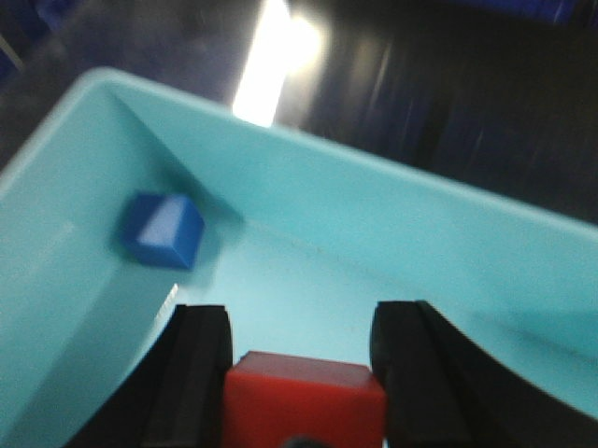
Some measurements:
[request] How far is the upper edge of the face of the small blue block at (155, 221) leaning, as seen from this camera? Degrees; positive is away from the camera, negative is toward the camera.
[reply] 31
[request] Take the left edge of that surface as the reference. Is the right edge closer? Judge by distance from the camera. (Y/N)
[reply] Y
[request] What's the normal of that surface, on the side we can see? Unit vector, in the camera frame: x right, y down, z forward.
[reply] (-0.12, -0.48, -0.87)
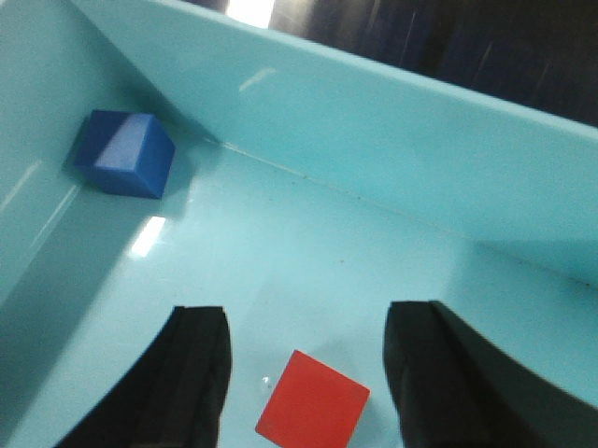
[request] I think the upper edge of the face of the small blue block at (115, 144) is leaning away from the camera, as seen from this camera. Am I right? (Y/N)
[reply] Y
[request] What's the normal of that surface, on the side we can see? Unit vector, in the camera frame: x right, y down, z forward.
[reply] (-0.09, -0.38, -0.92)
